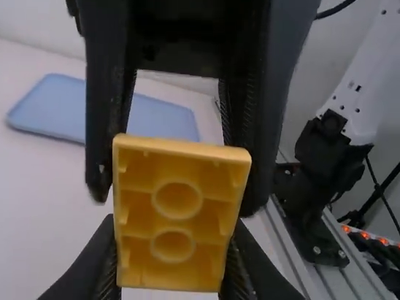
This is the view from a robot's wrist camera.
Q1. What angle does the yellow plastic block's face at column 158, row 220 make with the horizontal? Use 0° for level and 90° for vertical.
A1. 87°.

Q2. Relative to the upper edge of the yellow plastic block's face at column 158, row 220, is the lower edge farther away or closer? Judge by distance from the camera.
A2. Farther away.

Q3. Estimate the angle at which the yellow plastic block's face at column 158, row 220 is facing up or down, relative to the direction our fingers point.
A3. 0°.

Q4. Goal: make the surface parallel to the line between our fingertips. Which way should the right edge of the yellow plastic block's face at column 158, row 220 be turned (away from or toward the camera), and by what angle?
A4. Turn it 3° toward the camera.

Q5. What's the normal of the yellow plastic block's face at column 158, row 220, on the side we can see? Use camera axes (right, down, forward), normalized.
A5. (0.13, 0.51, -0.85)

